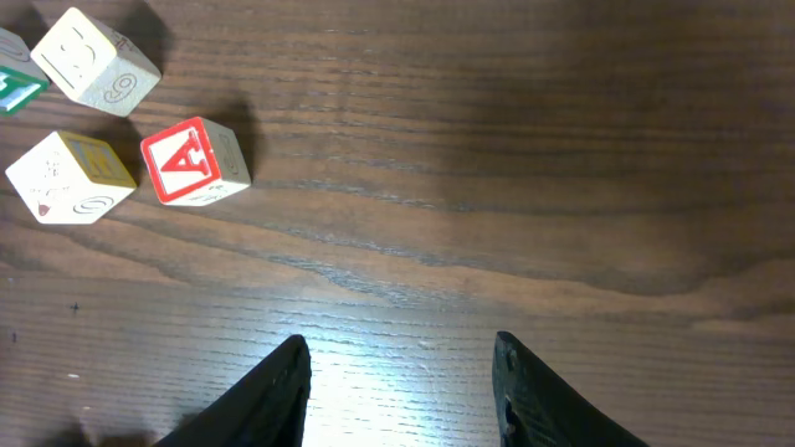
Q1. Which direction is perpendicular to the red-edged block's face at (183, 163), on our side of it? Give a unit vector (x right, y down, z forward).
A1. [-0.09, 0.02, -1.00]

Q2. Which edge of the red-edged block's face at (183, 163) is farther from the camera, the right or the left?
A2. the left edge

